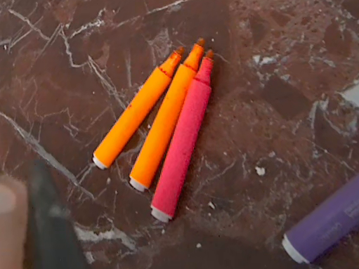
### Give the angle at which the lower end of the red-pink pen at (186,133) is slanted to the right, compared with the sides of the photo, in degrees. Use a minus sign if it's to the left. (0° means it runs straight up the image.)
-17

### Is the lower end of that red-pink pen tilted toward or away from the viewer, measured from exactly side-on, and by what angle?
Toward by 4°.

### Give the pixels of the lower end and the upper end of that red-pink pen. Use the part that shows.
(158,220) and (211,52)

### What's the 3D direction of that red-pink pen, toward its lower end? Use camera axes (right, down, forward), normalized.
[-0.38, 0.92, -0.06]

